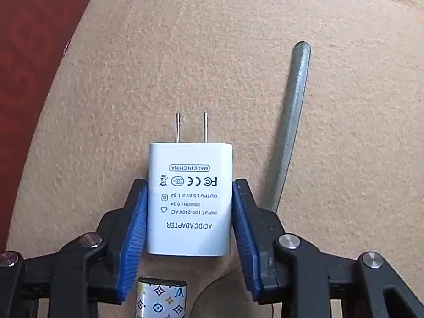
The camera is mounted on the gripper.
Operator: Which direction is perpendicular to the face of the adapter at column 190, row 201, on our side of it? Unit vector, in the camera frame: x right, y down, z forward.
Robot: (0.03, -0.10, -0.99)
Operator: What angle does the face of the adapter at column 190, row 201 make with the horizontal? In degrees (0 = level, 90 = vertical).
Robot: 6 deg.
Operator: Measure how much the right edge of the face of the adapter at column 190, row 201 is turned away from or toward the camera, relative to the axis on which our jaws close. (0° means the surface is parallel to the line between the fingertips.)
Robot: Toward by 3 deg.
